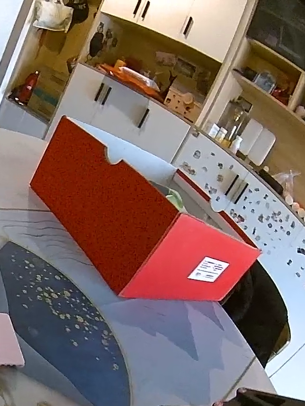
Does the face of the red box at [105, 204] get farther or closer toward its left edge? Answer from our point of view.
Farther
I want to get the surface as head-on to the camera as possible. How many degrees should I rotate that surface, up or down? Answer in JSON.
{"turn": "down", "degrees": 12}
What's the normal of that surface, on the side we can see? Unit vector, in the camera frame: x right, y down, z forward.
[-0.55, -0.17, -0.82]
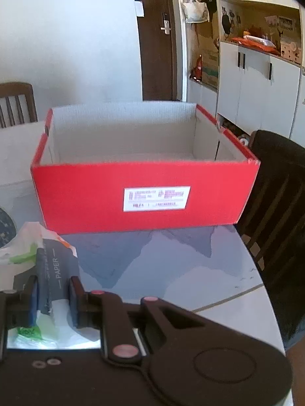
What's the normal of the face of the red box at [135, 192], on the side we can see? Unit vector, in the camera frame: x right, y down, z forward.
[0.19, 0.68, -0.71]
